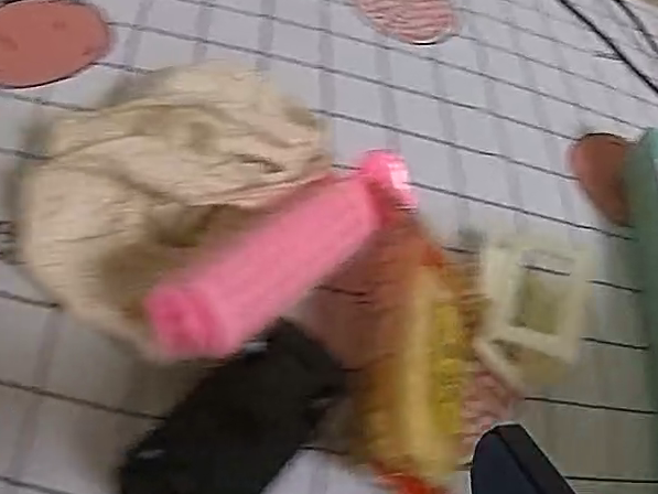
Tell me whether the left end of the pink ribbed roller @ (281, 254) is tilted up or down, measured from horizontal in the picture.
Down.
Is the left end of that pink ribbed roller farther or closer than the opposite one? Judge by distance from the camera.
Closer.
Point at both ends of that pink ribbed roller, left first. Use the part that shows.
(155, 343) and (405, 164)
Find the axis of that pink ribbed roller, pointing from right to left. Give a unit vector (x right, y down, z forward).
x=-0.52, y=0.40, z=-0.76
